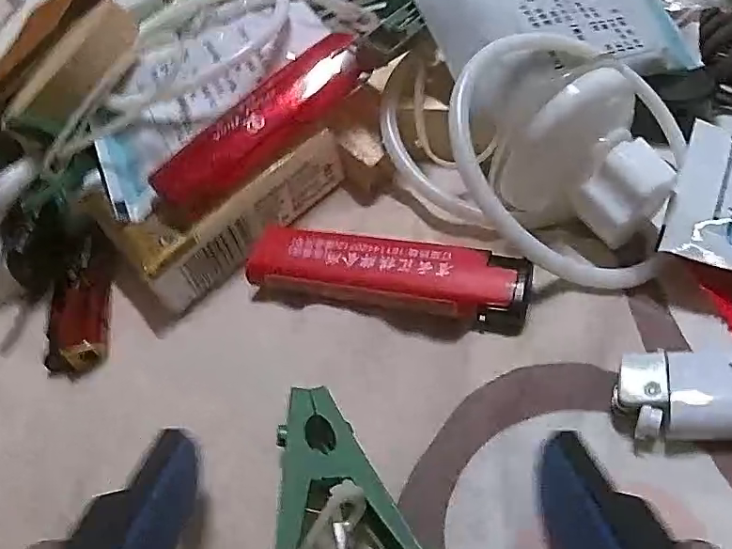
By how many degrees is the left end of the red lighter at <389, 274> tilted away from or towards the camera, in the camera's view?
21° away
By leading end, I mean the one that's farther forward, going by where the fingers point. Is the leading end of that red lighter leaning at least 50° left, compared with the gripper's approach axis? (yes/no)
Yes
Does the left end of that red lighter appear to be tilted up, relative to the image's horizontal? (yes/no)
Yes
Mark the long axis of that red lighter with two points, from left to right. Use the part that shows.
<249, 252> and <529, 297>
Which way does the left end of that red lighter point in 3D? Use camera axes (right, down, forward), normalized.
(-0.92, -0.15, 0.37)
